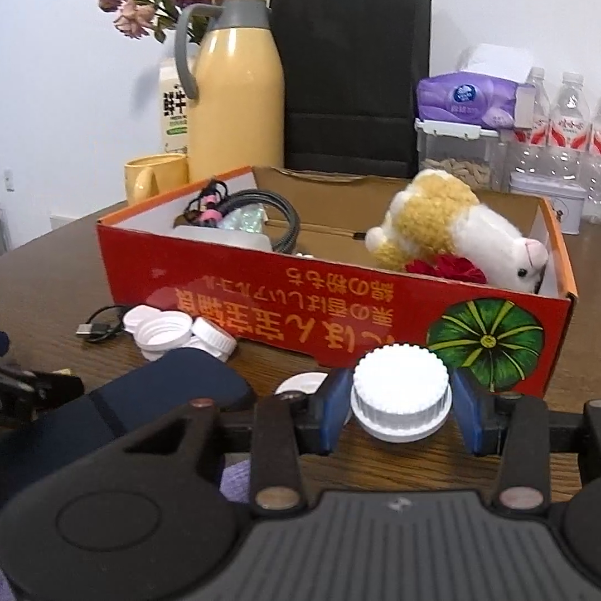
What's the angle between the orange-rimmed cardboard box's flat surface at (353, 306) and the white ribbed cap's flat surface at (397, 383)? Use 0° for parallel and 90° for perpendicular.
81 deg.
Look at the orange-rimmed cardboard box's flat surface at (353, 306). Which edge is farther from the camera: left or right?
Left.
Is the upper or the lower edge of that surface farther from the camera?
Lower.
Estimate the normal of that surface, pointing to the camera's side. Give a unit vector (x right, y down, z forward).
(-0.45, 0.47, -0.75)
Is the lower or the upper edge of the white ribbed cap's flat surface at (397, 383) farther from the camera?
Upper.
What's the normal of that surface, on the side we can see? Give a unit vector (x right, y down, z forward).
(-0.16, -0.79, -0.60)
